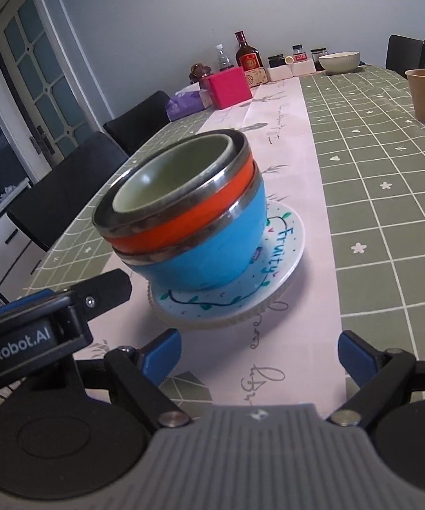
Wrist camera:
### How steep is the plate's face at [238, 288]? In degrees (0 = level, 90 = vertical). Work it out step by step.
Normal (right, down, forward): x=-0.43, y=-0.71, z=-0.56
Up: x=-0.39, y=-0.71, z=-0.59
Result: 3 deg

